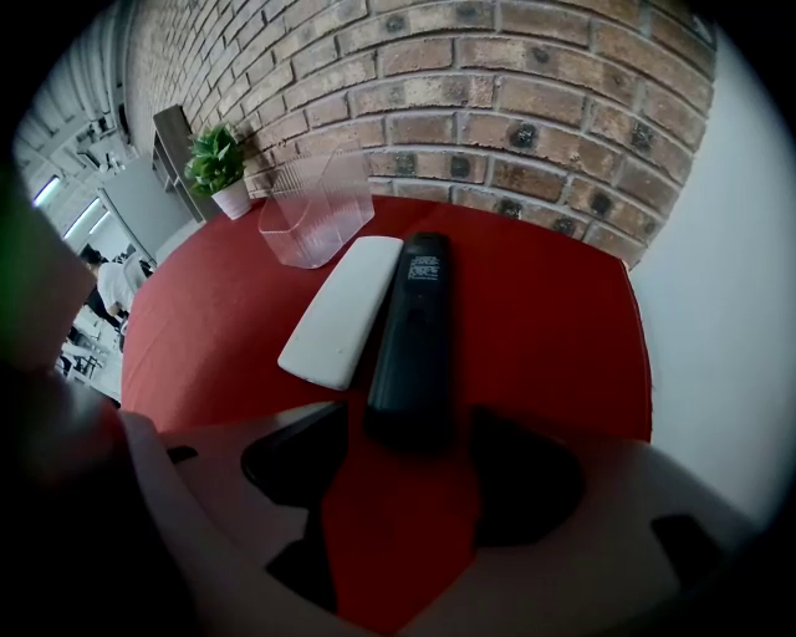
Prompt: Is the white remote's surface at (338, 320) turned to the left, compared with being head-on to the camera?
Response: yes

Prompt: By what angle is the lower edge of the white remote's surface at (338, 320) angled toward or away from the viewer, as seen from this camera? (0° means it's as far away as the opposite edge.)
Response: toward by 34°

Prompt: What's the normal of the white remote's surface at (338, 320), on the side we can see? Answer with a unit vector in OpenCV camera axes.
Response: (-0.10, -0.53, -0.84)

